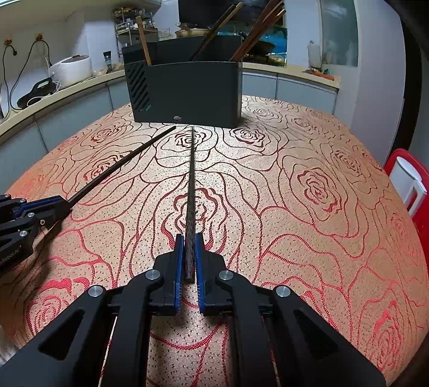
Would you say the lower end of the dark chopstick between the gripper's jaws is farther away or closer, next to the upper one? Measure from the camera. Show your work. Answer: Ends: lower x=188, y=283; upper x=193, y=127
Axis, upper to lower (right, down, forward): (0.07, 0.66, -0.75)
Result: closer
